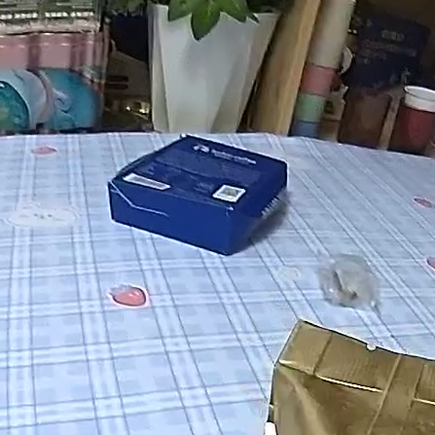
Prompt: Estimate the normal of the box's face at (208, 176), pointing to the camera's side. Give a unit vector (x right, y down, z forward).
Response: [0.15, -0.88, -0.46]

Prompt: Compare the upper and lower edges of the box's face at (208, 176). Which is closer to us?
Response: lower

